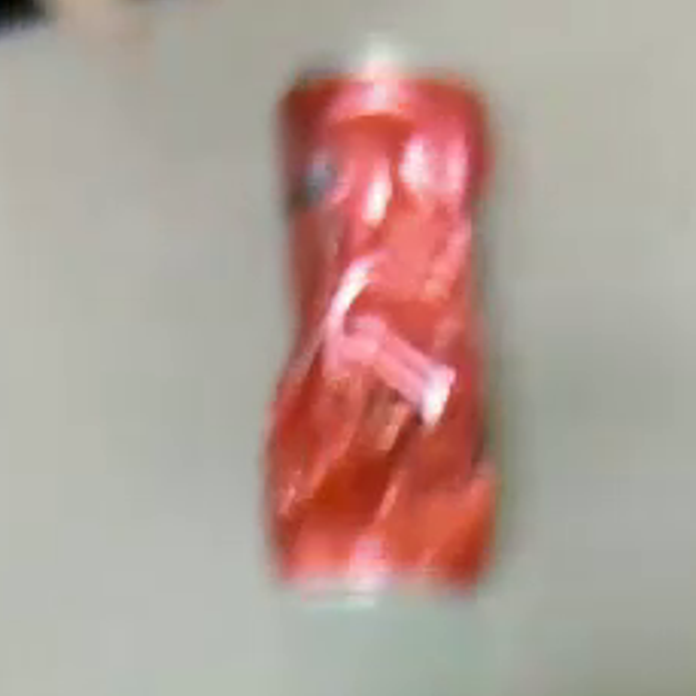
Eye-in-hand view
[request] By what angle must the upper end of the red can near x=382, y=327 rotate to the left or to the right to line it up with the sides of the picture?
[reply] Turn it 1 degree left
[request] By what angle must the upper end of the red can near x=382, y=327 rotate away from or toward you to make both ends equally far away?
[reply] Turn it 9 degrees toward me
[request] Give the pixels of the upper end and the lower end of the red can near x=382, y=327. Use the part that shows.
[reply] x=387, y=65 and x=376, y=591
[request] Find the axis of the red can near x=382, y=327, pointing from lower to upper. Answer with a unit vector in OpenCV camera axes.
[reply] [0.02, -0.99, 0.12]
